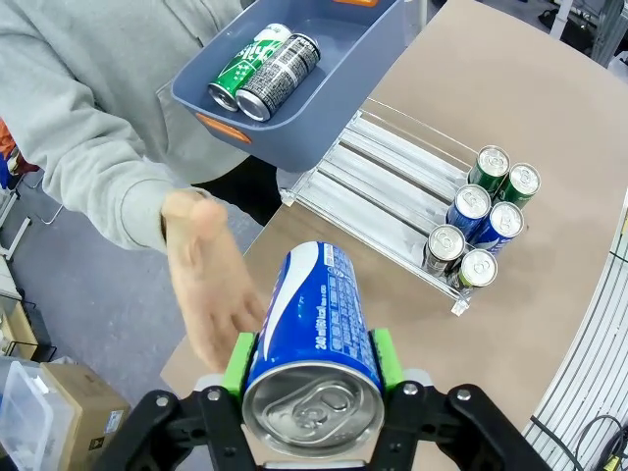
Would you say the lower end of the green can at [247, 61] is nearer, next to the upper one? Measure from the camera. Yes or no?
yes

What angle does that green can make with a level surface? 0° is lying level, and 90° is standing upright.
2 degrees

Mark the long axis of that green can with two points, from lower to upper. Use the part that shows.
[213, 99] and [283, 25]

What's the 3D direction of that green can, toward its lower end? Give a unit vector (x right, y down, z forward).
x=-0.58, y=0.81, z=-0.11

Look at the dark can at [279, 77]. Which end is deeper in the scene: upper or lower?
upper

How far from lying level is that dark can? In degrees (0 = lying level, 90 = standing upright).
3 degrees

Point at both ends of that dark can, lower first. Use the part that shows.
[246, 114] and [314, 41]

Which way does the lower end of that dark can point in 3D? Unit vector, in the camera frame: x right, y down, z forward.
x=-0.56, y=0.81, z=-0.21

